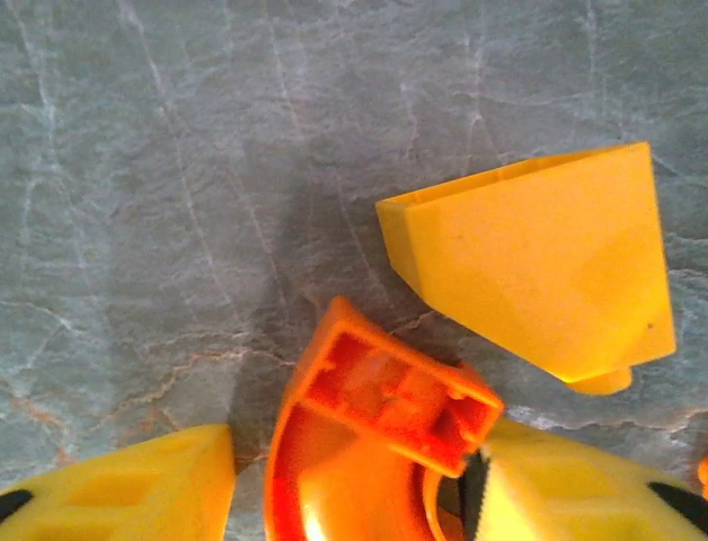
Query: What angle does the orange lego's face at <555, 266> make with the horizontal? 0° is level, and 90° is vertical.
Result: 3 degrees
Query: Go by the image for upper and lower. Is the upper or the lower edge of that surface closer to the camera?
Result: the upper edge
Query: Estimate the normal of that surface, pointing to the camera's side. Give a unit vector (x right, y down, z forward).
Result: x=0.05, y=0.20, z=-0.98
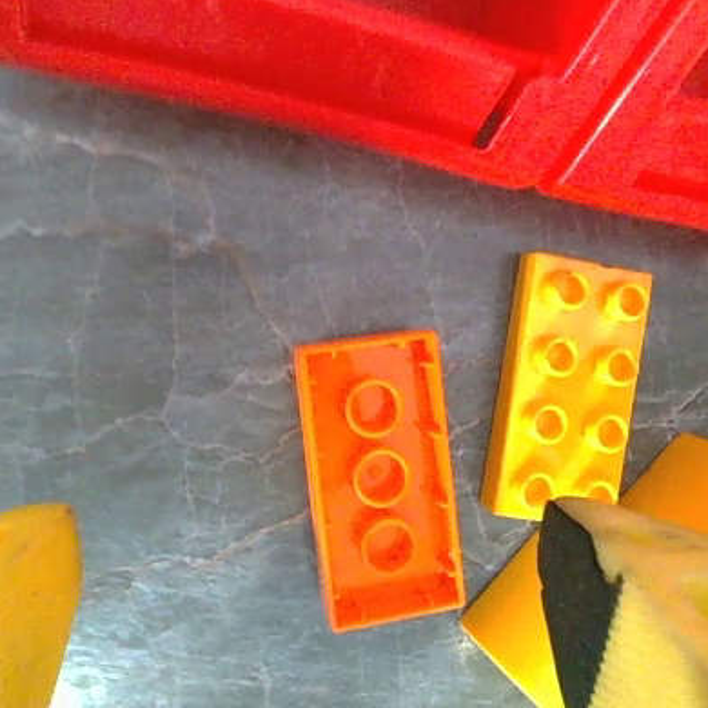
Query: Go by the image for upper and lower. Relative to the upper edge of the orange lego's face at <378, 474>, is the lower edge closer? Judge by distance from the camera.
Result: no
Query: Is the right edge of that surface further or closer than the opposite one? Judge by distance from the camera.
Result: further
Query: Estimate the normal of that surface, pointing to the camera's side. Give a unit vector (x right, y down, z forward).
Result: x=0.26, y=0.10, z=-0.96
